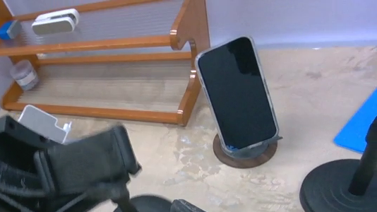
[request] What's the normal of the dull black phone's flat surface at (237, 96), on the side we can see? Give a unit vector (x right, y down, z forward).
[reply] [0.15, 0.12, -0.98]
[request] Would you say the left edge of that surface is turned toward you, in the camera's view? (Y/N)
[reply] Y
